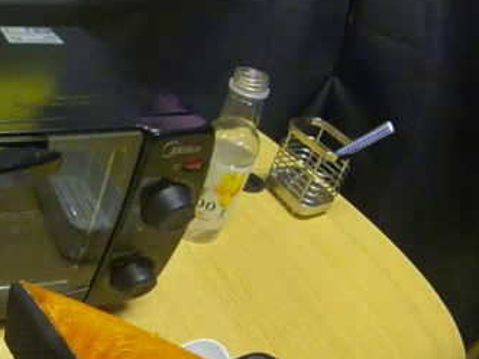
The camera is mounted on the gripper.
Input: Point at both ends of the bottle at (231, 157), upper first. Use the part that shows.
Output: (251, 67) and (200, 244)
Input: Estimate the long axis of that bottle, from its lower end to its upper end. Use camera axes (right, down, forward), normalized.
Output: (0.27, -0.92, -0.27)
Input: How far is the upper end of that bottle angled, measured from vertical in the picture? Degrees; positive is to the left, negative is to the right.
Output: -16
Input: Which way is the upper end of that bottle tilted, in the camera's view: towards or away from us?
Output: Towards.
